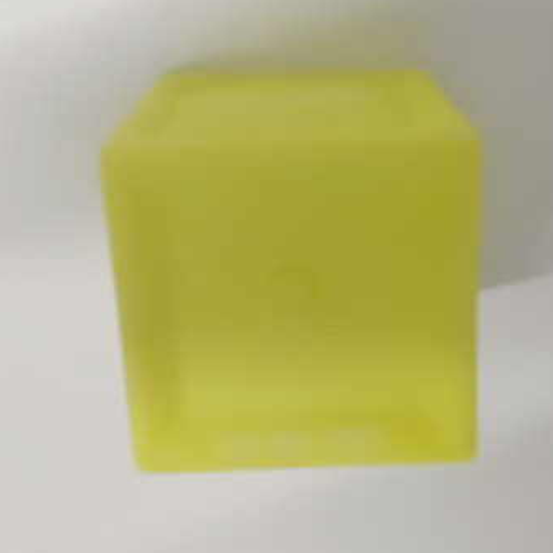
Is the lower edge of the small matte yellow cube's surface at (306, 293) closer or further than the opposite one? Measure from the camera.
further
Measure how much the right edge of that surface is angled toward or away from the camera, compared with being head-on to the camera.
0 degrees
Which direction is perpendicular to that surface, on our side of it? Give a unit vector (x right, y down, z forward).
(-0.03, 0.37, -0.93)
